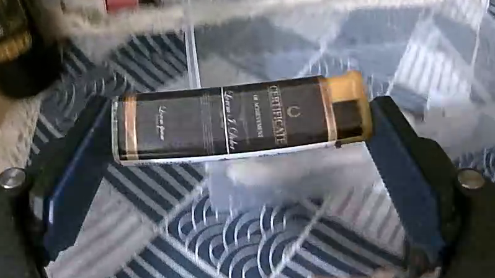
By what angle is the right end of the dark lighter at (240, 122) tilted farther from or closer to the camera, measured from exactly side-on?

3° farther

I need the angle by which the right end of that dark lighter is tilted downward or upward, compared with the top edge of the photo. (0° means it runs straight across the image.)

7° up

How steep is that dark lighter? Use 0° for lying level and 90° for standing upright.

6°

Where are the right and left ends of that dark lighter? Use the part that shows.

(369, 101) and (109, 133)

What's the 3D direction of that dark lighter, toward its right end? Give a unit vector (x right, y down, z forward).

[0.99, -0.13, 0.06]

